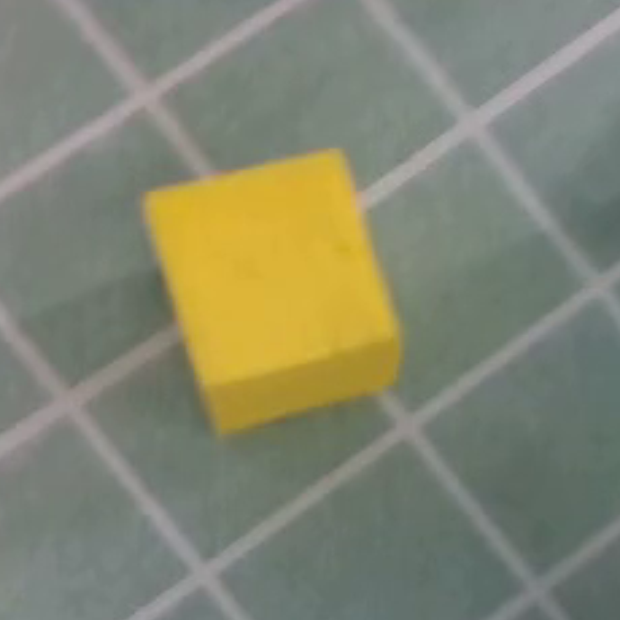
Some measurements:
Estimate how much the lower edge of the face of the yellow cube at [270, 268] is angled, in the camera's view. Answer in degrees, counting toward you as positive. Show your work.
Normal (right, down, forward): (-0.02, -0.33, -0.94)
Result: 21
